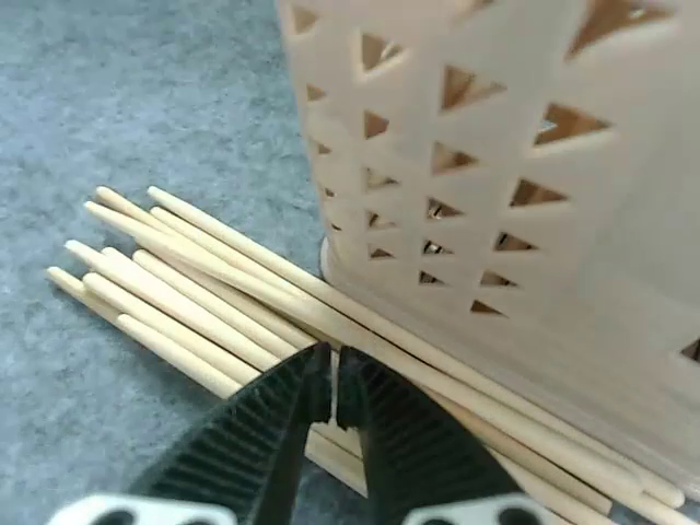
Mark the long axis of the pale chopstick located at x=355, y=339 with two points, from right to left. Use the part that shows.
x=642, y=486 and x=87, y=202
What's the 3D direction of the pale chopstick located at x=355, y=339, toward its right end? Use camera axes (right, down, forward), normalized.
x=0.87, y=0.41, z=-0.27
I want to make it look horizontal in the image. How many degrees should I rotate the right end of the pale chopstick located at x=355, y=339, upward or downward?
Turn it 27° up.
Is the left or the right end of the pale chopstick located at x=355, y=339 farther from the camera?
Left.
